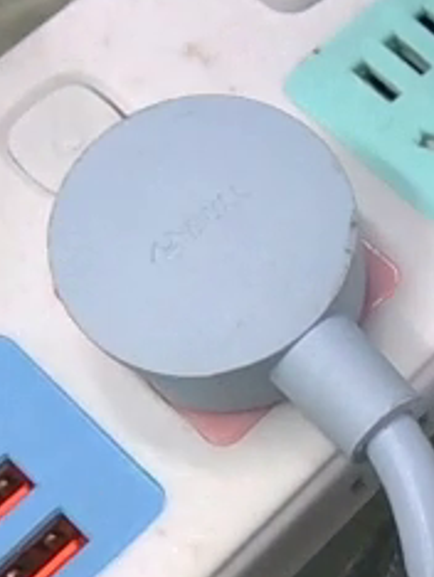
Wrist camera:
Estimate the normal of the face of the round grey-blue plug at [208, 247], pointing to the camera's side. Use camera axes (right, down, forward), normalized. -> (-0.19, -0.36, -0.91)
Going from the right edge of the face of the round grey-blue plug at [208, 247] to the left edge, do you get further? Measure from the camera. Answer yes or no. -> Yes
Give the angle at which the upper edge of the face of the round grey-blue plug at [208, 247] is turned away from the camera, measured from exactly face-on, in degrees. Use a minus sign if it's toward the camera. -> 24
